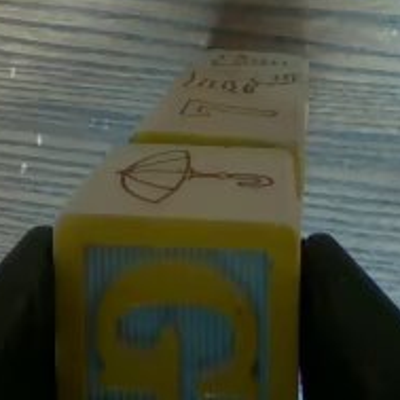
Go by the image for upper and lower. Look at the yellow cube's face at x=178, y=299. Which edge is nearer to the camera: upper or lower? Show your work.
Normal (right, down, forward): x=-0.11, y=0.26, z=-0.96
Result: Upper
